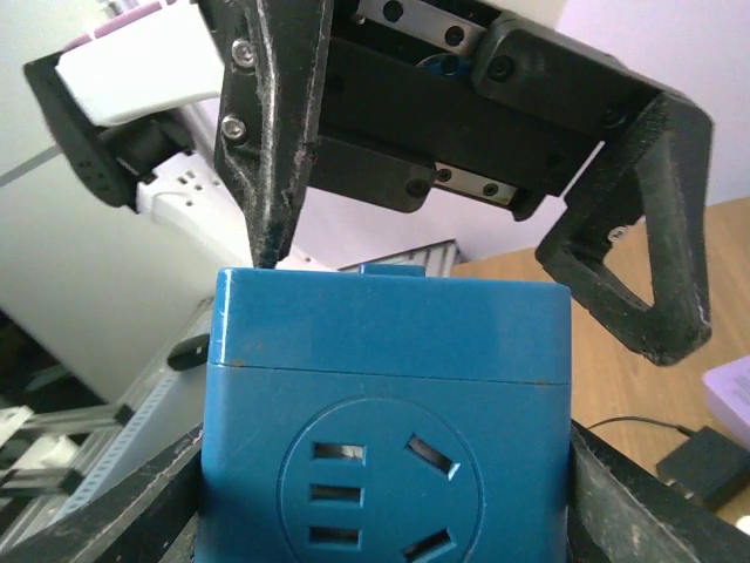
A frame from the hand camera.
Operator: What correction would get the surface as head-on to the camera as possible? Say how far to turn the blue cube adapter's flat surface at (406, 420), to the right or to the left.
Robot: Turn it left by 4°.
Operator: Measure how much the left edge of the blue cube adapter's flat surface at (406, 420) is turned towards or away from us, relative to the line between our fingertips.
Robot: Towards by 1°.
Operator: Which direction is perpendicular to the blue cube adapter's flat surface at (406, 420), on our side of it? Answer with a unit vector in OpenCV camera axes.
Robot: [0.00, -0.08, -1.00]
